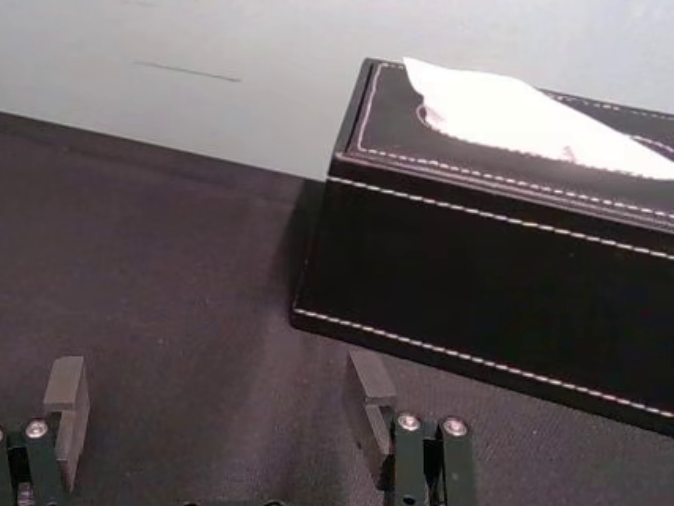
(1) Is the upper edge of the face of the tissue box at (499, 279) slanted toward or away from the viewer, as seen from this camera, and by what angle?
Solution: 36 degrees toward
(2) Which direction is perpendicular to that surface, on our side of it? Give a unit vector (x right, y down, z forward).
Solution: (-0.14, 0.56, -0.82)
